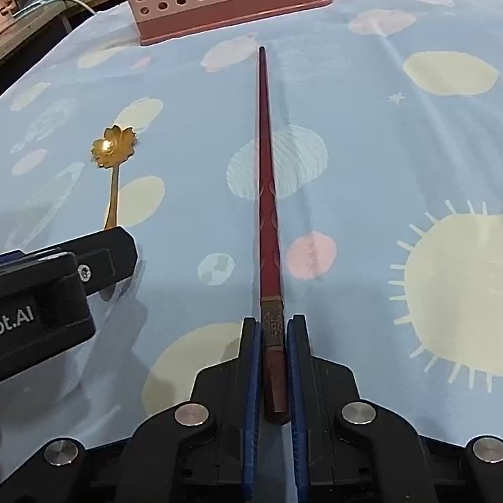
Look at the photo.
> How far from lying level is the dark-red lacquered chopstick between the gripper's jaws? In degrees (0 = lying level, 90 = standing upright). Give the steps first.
Ends: upper [261, 46]; lower [276, 424]
Axis, lower to upper (right, down, forward): x=0.00, y=-0.75, z=0.66
Up: x=-0.27, y=-0.62, z=-0.74
Result: 1 degree.
